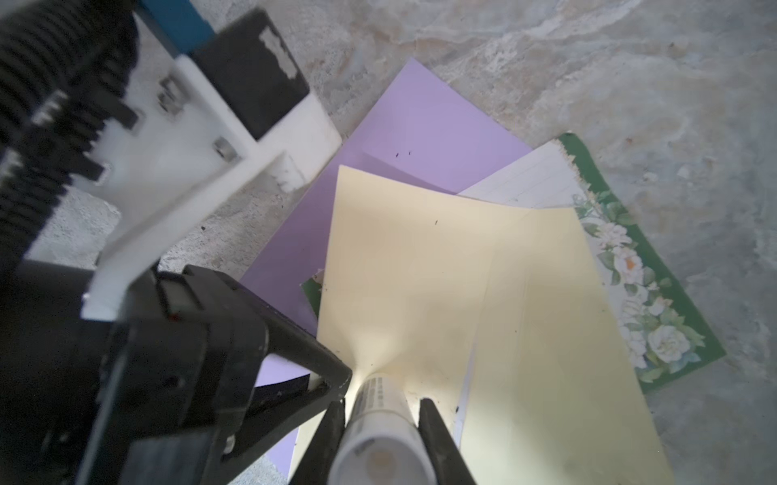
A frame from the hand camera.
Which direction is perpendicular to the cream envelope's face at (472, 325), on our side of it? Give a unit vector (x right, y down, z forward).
x=-0.05, y=-0.18, z=-0.98
